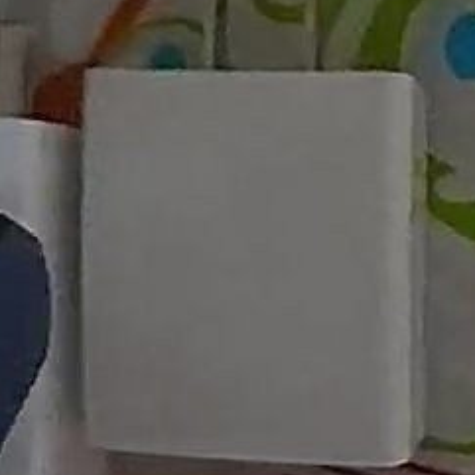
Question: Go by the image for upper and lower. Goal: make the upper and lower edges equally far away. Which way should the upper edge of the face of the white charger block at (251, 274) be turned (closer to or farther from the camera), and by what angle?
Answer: turn it 2 deg farther from the camera

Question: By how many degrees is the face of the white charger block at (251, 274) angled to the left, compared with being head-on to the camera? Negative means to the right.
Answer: 15

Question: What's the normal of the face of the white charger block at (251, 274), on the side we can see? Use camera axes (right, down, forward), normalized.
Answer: (-0.27, 0.01, -0.96)

